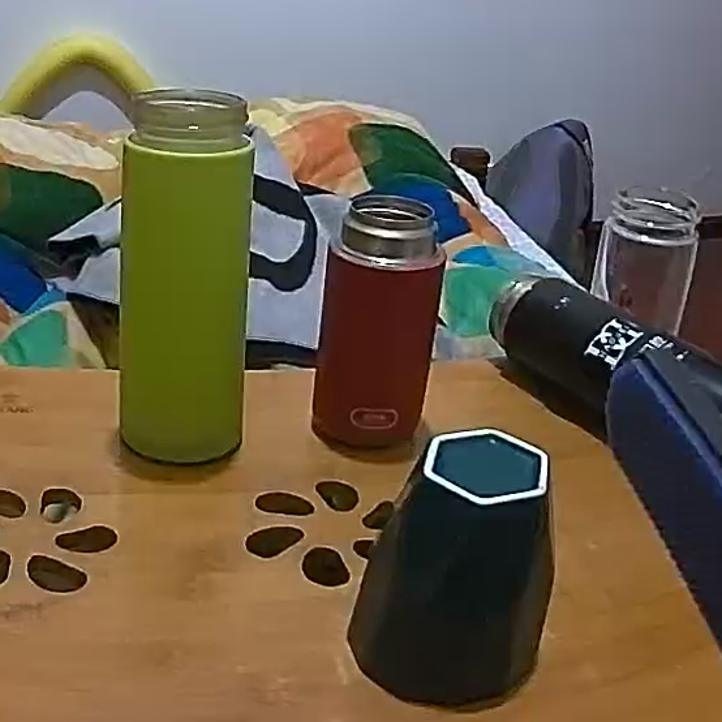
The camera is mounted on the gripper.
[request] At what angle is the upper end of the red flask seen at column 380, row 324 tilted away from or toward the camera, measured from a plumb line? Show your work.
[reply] Ends: upper column 393, row 195; lower column 364, row 453
Axis, lower to upper (right, down, forward): (0.09, -0.91, -0.40)
Up: (0.11, -0.88, -0.46)
Result: Away by 4°.
